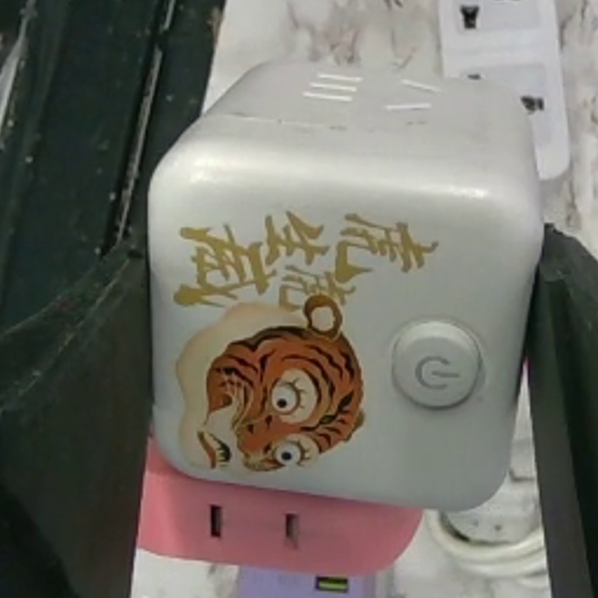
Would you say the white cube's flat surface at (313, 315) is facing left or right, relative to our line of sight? Left
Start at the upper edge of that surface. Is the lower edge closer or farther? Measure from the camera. Farther
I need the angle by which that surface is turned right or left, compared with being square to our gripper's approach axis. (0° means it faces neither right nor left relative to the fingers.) 3° left
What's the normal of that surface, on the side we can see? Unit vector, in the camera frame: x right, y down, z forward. [-0.15, 0.46, -0.88]
